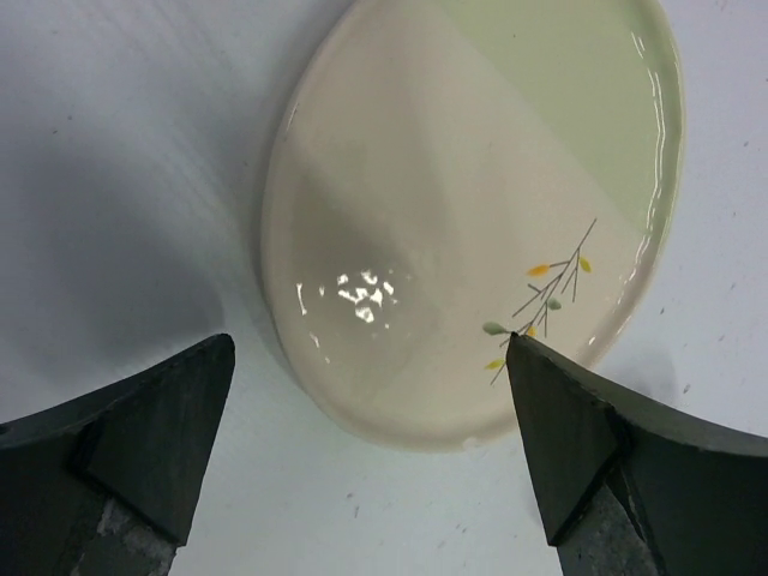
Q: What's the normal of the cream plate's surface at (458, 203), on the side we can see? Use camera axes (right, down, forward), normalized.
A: [0.47, 0.31, -0.83]
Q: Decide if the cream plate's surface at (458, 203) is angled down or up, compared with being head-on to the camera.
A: down
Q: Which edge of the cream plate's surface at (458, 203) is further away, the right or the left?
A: the right edge
